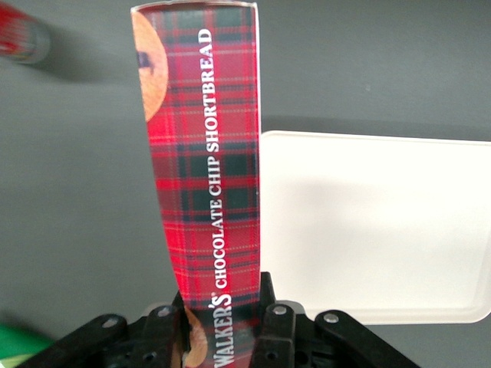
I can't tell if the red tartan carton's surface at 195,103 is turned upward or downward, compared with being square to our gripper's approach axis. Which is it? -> down
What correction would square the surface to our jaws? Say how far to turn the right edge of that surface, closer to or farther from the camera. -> turn it closer to the camera by 3°
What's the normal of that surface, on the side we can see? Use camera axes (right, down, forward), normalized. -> x=0.05, y=0.39, z=-0.92
